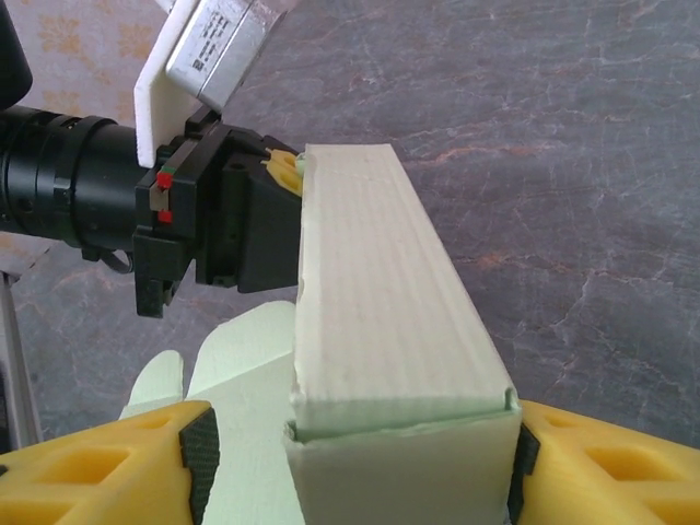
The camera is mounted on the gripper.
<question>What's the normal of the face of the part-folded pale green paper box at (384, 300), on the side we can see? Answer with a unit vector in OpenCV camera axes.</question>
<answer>x=0.03, y=-0.84, z=-0.53</answer>
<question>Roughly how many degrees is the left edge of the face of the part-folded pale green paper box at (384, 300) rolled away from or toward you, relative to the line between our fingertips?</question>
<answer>toward by 2°</answer>
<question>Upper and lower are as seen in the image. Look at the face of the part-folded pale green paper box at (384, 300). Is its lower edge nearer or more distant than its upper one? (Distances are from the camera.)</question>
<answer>nearer</answer>
